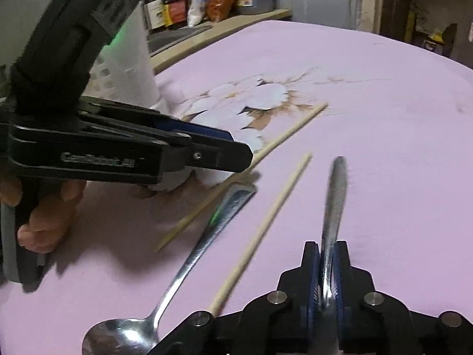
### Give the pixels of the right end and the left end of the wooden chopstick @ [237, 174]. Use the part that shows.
[327, 104] and [154, 251]

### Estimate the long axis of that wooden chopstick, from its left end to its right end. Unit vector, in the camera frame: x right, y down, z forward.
[0.72, -0.60, 0.35]

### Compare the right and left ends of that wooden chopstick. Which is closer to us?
The left end.

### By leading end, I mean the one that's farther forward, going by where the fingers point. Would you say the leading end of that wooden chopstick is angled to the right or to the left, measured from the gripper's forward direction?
To the right.

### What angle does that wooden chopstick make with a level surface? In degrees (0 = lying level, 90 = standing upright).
0°.

